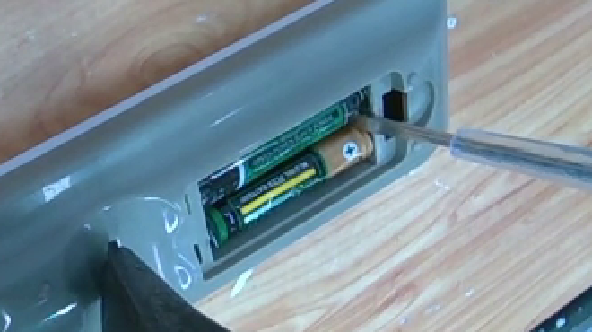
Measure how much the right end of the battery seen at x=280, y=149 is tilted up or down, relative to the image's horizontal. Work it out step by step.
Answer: Ends: right x=366, y=99; left x=200, y=196
Result: 30° up
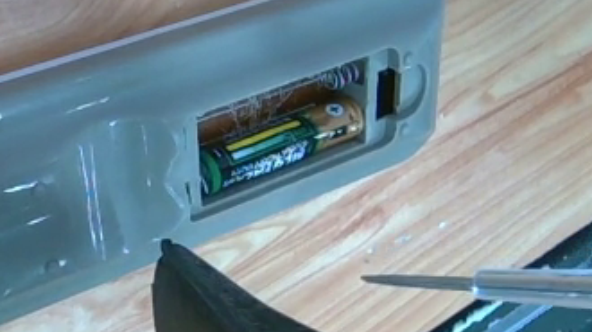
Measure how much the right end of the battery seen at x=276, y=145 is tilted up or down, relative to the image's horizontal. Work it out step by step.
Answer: Ends: right x=362, y=112; left x=195, y=175
Result: 21° up
